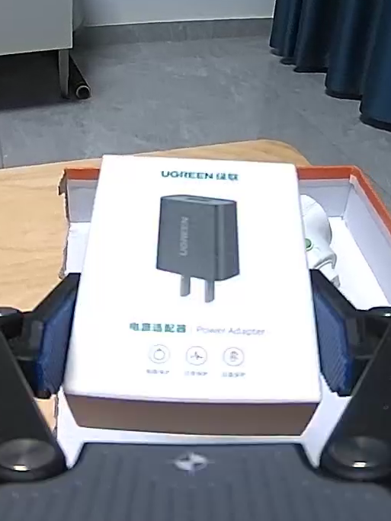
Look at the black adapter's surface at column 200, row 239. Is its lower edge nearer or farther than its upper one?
Nearer.
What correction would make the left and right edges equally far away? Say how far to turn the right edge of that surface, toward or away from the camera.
Turn it 4 deg toward the camera.
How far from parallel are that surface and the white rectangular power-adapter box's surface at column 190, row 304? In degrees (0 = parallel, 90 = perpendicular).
0 deg.
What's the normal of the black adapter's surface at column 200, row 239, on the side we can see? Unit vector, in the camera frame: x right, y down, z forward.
(0.04, -0.58, -0.81)
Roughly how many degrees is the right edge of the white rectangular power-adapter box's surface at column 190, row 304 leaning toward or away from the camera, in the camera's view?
2 deg away.
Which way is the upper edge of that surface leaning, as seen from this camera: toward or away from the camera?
Away.
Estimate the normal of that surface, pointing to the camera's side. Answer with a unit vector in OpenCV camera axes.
(0.04, -0.57, -0.82)
